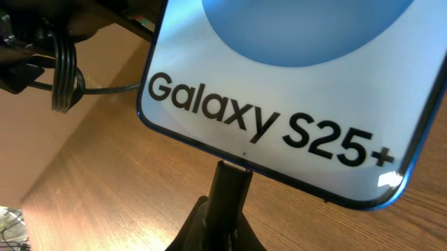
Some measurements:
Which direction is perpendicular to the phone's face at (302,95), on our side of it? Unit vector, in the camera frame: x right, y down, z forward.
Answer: x=-0.33, y=-0.01, z=-0.94
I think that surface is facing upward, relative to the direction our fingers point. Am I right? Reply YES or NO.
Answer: YES
